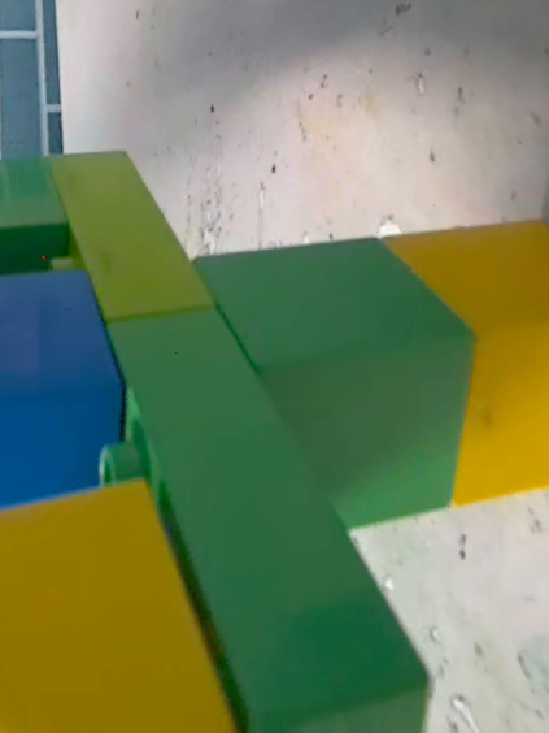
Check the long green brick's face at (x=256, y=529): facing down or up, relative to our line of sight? up
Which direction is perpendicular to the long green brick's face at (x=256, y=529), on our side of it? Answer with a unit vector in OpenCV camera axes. x=0.08, y=-0.83, z=-0.55
